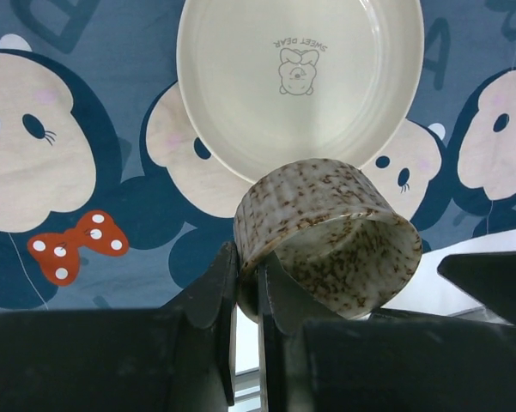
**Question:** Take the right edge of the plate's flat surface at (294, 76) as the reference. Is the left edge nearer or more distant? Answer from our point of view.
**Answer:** nearer

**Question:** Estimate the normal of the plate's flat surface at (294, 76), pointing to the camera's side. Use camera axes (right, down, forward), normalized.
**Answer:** x=0.26, y=0.37, z=-0.89

